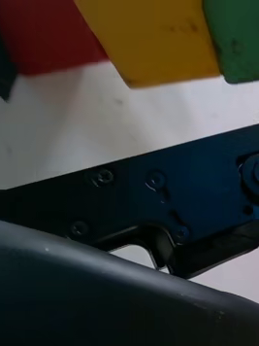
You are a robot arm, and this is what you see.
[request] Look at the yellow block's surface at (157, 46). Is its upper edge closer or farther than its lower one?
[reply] Closer
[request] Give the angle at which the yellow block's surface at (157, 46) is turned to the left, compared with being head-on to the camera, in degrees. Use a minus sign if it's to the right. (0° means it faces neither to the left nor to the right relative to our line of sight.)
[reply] 24
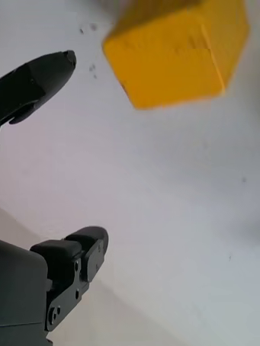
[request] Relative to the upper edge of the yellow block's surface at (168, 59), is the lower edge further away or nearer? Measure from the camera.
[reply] Further away
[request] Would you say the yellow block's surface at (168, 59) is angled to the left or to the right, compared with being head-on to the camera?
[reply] Left
